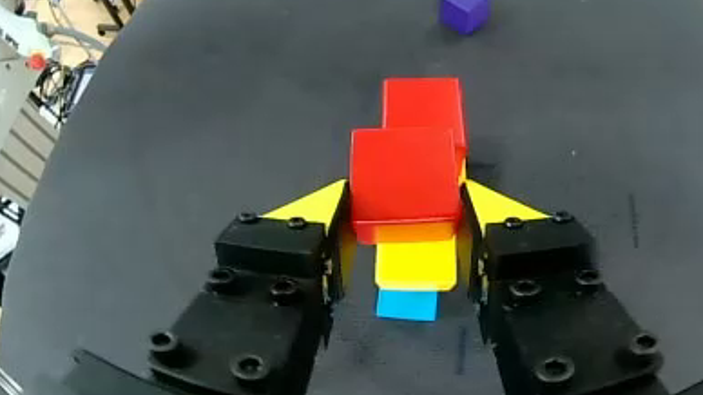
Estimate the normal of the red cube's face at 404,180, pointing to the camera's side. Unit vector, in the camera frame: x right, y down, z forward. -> (-0.17, -0.27, -0.95)
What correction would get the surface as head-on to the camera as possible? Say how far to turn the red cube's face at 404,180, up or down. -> Turn it 18 degrees down
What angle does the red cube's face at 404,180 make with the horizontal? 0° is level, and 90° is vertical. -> 4 degrees
